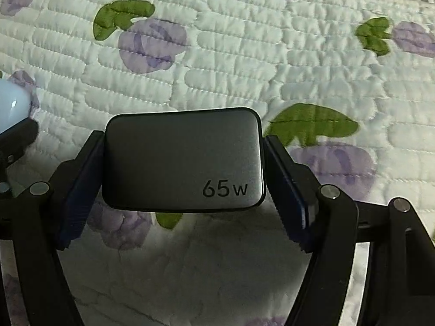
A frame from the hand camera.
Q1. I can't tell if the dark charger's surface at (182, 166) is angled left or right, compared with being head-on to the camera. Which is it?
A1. Left.

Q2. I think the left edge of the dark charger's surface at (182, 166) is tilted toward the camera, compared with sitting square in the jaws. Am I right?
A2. No.

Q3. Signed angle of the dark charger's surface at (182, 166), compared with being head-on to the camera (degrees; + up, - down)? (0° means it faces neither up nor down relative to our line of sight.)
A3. 3

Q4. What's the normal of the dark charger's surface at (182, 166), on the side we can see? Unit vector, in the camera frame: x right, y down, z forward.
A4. (-0.10, -0.06, -0.99)

